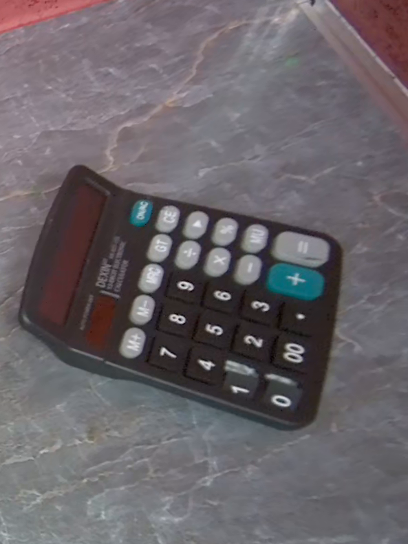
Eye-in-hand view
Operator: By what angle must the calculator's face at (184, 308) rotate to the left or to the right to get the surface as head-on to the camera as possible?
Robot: turn it 30° to the left
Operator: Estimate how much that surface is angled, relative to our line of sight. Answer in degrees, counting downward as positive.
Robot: -31
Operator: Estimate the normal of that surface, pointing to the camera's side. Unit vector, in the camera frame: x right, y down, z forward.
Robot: [0.45, -0.51, -0.73]
